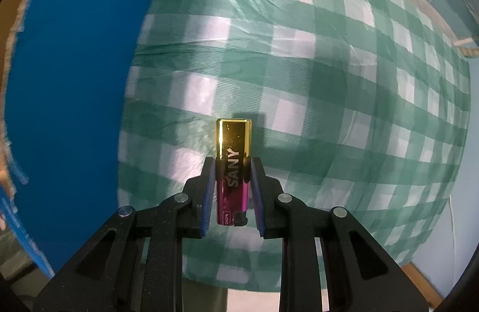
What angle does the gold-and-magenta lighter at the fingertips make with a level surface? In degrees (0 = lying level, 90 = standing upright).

2°

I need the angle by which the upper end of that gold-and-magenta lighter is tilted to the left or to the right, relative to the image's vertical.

0°

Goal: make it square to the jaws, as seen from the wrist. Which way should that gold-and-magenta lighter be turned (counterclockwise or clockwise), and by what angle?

0°

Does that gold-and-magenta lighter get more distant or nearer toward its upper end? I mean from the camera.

nearer

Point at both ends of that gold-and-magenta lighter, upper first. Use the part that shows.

(x=233, y=118) and (x=232, y=225)

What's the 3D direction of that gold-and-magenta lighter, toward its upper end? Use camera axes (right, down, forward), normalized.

[0.01, -0.97, -0.22]

